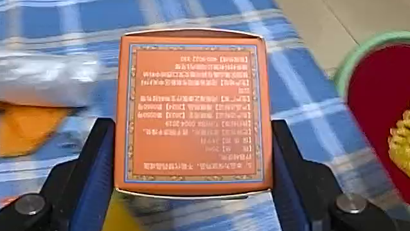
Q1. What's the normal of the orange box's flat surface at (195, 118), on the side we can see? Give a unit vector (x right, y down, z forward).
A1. [0.10, -0.17, -0.98]

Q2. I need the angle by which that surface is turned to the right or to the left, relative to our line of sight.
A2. 5° right

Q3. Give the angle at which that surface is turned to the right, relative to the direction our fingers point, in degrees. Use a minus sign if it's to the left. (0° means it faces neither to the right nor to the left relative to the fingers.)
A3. 5

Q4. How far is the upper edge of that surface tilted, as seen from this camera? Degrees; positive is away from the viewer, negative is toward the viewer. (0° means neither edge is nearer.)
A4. 9

